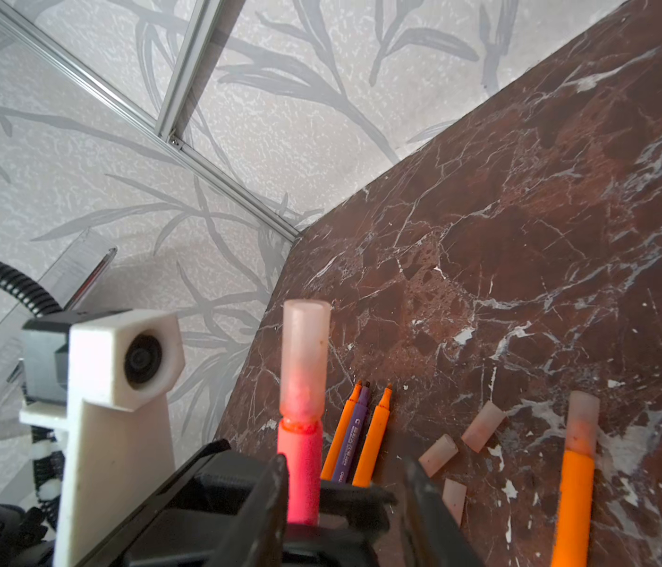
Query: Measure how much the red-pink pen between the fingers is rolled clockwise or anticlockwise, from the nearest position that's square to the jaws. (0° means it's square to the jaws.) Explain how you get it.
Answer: Ends: upper (x=305, y=300); lower (x=301, y=525)
Axis, lower to upper (right, down, forward): x=0.02, y=-1.00, z=-0.06
Fingers: x=0.01, y=-0.44, z=0.90
Result: Clockwise by 2°.
